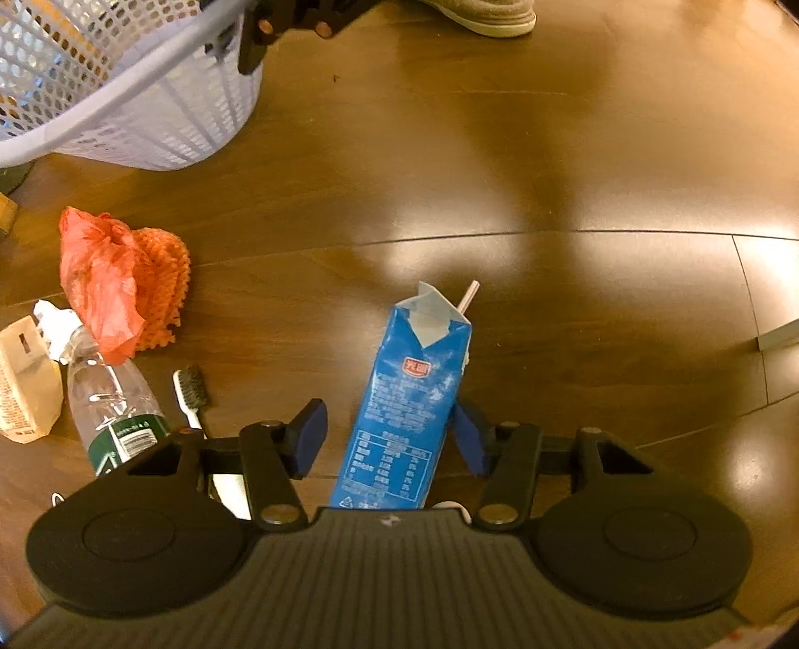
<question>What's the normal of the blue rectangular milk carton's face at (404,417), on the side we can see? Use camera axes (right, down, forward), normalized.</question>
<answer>(-0.01, -0.19, -0.98)</answer>
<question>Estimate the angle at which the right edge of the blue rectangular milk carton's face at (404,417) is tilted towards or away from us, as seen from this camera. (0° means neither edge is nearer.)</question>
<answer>0 degrees</answer>
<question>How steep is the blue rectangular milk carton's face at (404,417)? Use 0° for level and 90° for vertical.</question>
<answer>7 degrees</answer>
